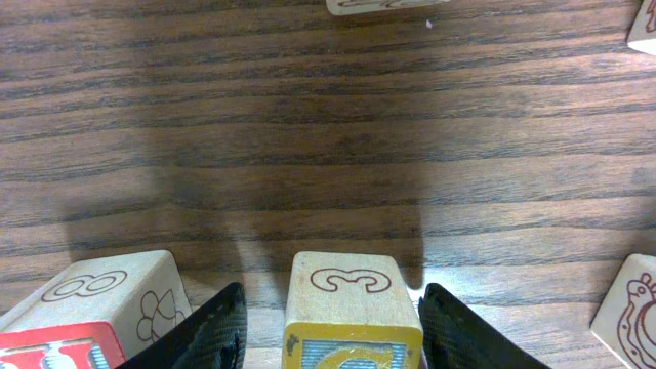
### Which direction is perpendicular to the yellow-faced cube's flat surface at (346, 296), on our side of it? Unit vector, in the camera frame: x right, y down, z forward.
[0.04, -0.95, -0.31]

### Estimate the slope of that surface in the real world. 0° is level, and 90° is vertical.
89°

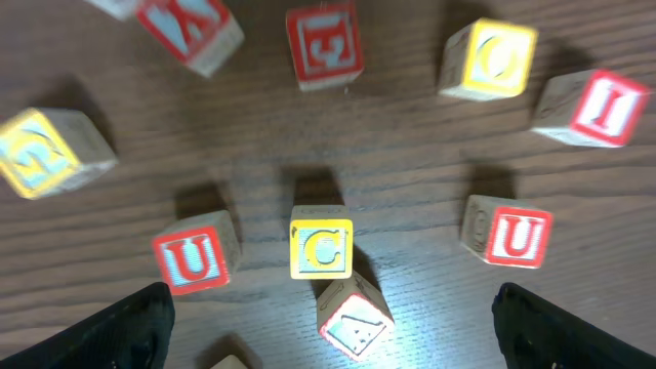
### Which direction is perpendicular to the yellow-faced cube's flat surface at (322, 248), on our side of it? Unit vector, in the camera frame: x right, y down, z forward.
[0.07, 0.18, -0.98]

